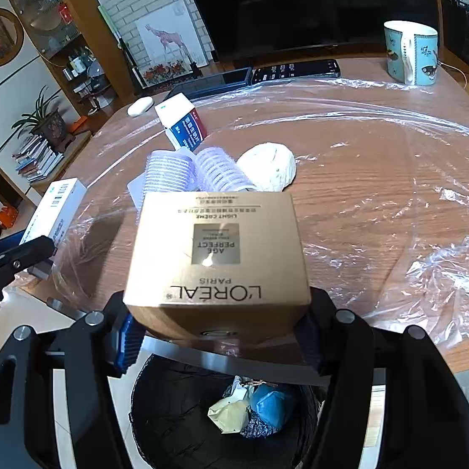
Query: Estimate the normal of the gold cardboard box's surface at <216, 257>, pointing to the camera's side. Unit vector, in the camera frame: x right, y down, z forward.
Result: x=0.01, y=-0.51, z=-0.86
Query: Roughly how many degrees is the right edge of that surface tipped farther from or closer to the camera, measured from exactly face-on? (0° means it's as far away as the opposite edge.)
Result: 3 degrees closer
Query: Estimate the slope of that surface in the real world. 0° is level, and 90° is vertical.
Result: 18 degrees
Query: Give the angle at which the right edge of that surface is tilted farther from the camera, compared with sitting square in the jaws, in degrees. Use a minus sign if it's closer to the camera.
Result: -3
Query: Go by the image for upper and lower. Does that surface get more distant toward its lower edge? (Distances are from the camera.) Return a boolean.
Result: false
